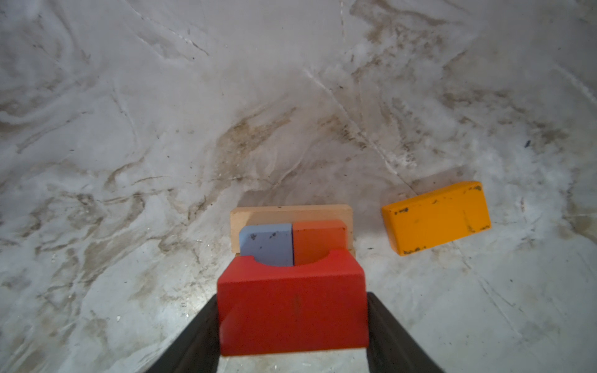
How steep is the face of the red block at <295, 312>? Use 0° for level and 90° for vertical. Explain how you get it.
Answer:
Normal (right, down, forward): x=0.01, y=0.01, z=-1.00
Up: x=0.02, y=0.08, z=-1.00
Result: 4 degrees
